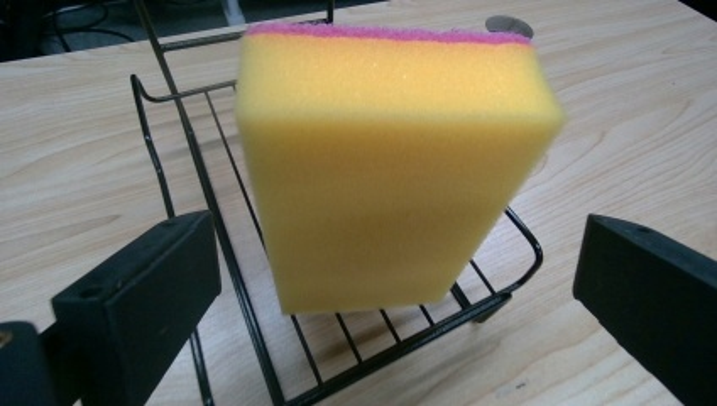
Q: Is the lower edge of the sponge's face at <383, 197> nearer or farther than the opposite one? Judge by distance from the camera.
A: Farther
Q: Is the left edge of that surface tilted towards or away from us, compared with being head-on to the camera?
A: Towards us
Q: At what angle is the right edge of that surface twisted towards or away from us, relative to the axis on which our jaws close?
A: 6 deg away from us
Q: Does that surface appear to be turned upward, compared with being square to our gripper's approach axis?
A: No
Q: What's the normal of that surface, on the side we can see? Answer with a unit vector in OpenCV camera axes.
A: [0.10, 0.80, -0.59]
